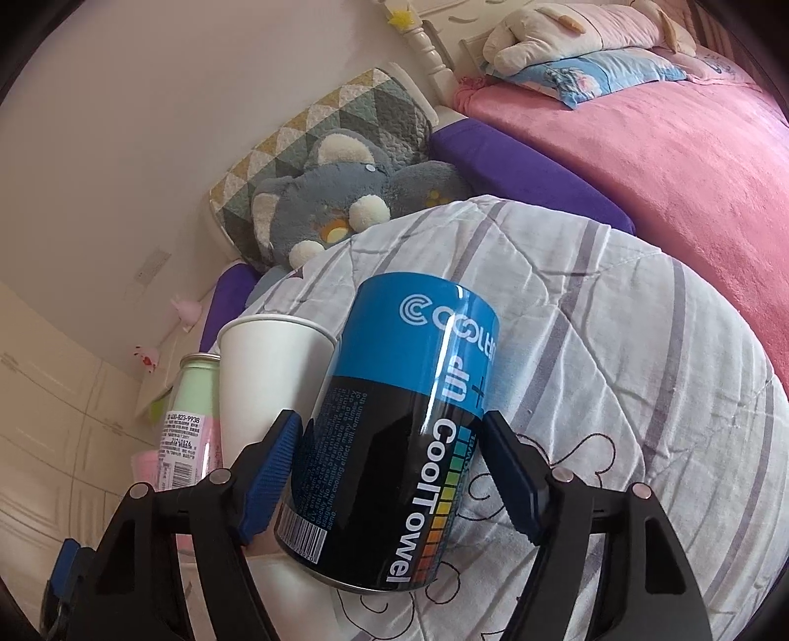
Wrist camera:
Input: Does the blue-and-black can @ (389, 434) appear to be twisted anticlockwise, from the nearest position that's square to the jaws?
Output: nope
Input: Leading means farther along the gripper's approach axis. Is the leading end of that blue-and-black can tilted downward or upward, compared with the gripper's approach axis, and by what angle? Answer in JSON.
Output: {"direction": "up", "degrees": 55}
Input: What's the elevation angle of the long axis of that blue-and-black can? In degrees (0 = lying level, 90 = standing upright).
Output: 4°
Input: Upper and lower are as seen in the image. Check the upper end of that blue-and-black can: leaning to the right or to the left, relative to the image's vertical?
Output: right
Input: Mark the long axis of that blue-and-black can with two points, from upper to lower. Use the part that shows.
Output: (427, 275) and (347, 589)
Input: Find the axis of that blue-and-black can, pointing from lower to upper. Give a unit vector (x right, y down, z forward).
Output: [0.23, -0.89, 0.39]
